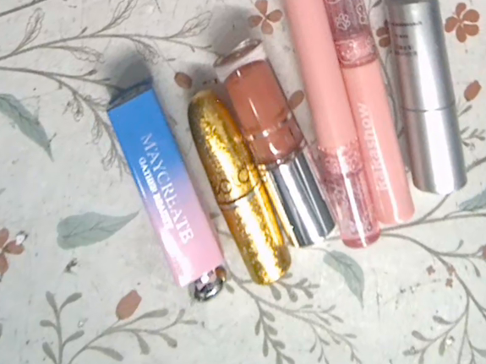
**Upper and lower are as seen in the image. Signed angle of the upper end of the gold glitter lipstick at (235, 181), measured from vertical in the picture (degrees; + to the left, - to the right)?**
22

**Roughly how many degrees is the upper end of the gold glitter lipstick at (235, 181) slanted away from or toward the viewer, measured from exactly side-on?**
23° toward

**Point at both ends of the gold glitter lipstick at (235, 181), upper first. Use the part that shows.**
(199, 92) and (276, 280)

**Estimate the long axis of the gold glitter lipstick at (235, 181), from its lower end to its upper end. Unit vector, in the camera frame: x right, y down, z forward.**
[-0.40, -0.83, -0.39]

